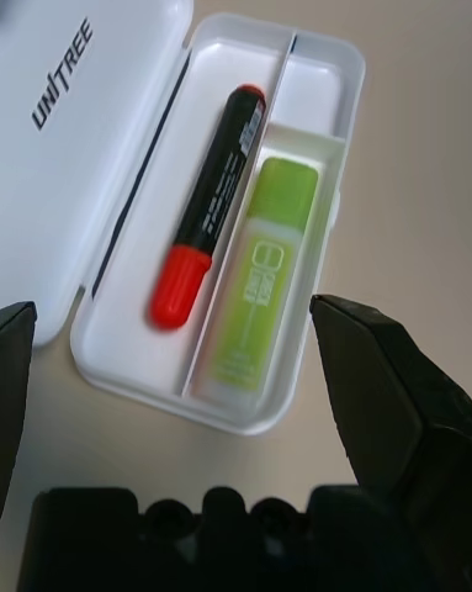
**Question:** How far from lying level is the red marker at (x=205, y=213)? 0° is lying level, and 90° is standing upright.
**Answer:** 2 degrees

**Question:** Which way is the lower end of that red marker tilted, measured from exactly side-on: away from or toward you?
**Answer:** toward

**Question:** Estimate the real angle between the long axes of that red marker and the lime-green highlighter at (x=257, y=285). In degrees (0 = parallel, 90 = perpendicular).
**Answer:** 0 degrees

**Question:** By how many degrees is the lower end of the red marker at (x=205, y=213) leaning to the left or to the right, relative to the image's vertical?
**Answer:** left by 20 degrees

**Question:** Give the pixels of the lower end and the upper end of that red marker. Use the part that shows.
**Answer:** (x=163, y=329) and (x=251, y=85)

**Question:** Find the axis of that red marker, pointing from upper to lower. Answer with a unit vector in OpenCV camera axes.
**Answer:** [-0.27, 0.88, -0.40]

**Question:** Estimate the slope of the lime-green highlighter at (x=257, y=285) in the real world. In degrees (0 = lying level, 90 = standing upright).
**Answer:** 2 degrees

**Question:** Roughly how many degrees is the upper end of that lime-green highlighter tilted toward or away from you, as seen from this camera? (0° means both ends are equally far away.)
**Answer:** away by 27 degrees

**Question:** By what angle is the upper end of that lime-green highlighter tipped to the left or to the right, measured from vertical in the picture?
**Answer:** right by 16 degrees

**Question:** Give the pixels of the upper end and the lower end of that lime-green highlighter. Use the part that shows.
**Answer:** (x=293, y=161) and (x=221, y=404)

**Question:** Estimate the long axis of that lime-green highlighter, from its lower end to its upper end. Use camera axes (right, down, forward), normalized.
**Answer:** [0.27, -0.88, 0.39]

